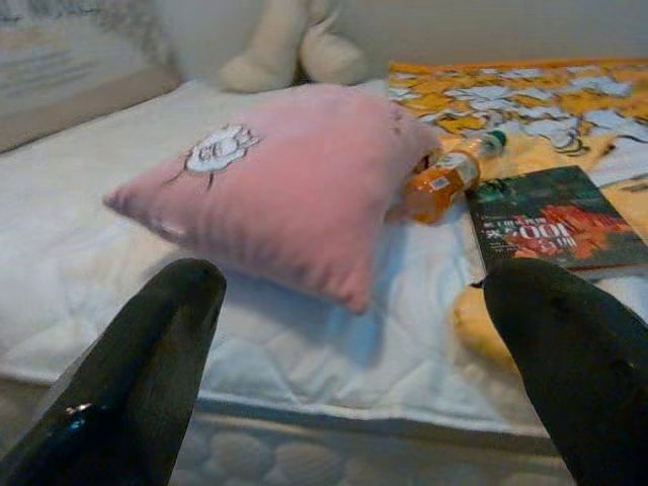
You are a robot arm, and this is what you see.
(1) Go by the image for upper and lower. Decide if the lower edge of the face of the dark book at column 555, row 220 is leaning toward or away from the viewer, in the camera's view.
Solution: Toward
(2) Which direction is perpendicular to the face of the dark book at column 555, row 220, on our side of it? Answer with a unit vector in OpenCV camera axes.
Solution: x=-0.23, y=-0.82, z=-0.52
